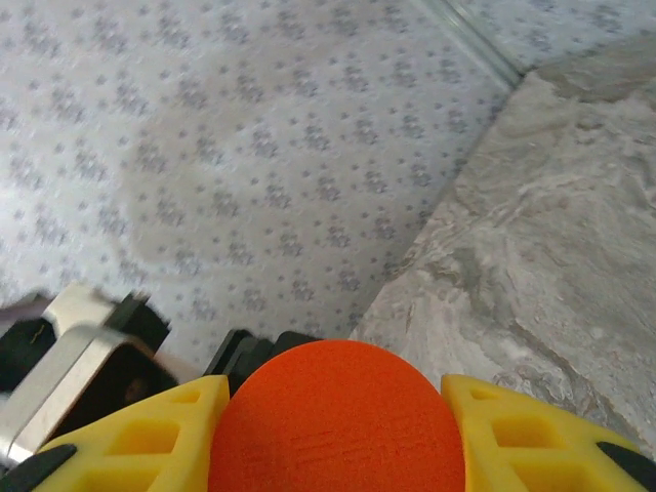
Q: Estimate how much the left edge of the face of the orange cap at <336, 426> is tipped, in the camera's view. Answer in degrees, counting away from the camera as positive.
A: 1
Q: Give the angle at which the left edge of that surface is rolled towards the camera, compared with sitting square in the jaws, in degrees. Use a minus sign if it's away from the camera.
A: -1
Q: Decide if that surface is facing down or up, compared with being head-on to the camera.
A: Up.
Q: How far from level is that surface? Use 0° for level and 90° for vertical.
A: 53 degrees.
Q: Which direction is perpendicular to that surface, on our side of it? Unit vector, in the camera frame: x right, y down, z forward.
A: x=-0.04, y=-0.57, z=-0.82
